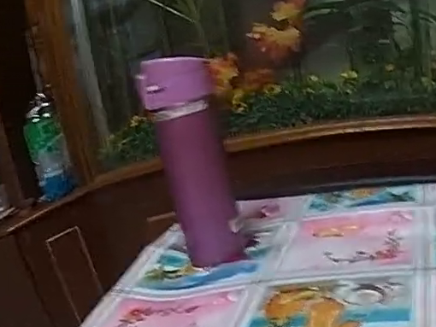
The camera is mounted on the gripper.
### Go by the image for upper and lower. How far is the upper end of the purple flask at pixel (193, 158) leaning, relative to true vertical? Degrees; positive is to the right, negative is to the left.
-2

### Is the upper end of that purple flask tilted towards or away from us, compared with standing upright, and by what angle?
0°

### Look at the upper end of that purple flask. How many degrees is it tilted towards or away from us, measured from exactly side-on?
towards by 10°

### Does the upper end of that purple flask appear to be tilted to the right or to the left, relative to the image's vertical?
left

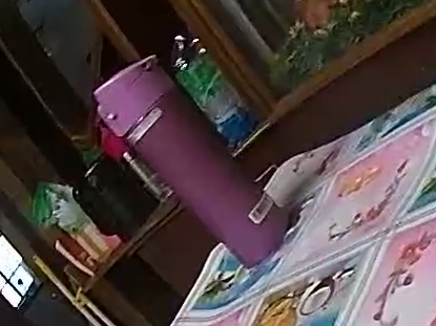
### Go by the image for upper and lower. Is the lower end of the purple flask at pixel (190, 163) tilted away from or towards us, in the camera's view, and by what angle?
away by 3°

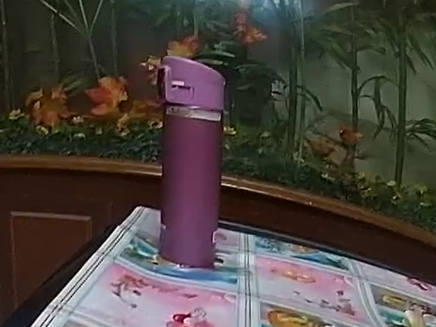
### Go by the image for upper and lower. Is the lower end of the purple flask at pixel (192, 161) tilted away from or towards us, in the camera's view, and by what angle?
away by 8°

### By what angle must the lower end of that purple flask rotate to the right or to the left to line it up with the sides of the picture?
turn it right by 2°

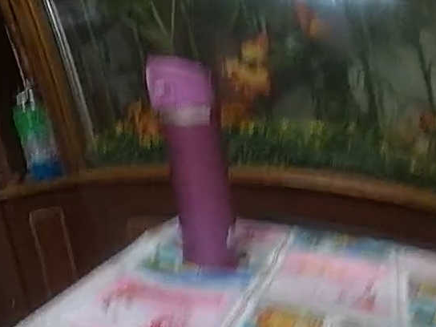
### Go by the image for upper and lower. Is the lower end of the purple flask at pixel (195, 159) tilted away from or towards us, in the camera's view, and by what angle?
away by 8°

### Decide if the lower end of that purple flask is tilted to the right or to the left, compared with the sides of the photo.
right

